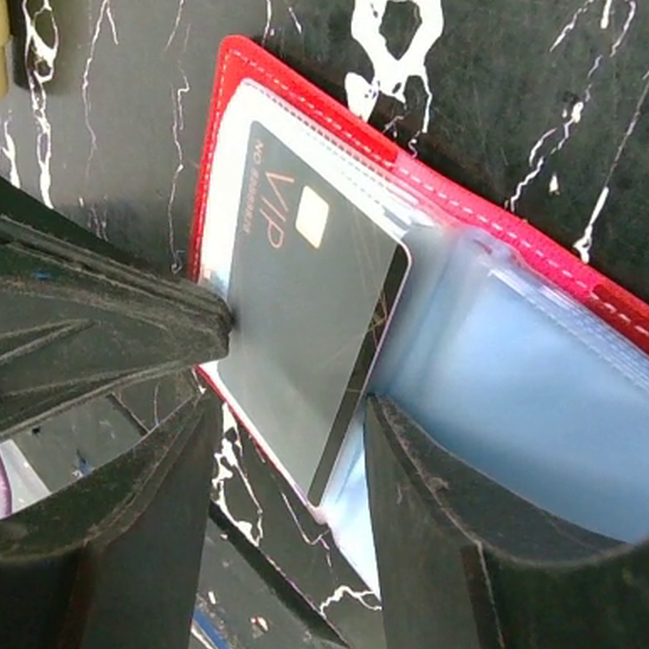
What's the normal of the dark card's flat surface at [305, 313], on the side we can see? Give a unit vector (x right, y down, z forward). [-0.76, 0.28, -0.59]
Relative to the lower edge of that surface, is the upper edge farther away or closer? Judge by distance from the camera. closer
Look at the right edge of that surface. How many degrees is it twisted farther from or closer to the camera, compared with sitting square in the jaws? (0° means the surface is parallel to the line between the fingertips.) closer to the camera by 52°
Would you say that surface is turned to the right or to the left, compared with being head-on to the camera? to the left
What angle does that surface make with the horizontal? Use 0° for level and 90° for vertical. 4°
